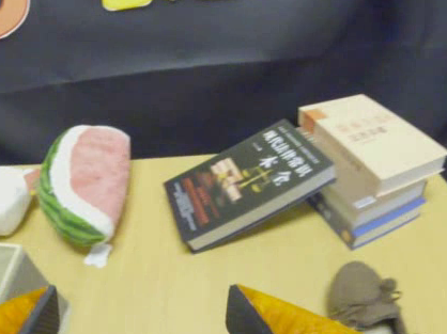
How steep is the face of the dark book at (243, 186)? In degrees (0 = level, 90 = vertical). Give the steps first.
Normal (right, down, forward): [-0.35, -0.63, -0.69]
Up: [-0.04, -0.83, -0.55]
Result: 22°.
